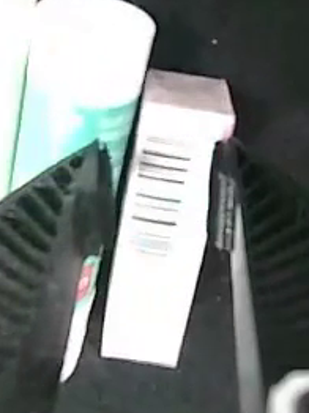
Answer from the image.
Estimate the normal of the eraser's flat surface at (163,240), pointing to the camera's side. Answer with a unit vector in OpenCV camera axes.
(-0.08, 0.62, -0.78)
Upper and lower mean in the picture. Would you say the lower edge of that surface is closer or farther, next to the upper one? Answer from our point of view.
farther
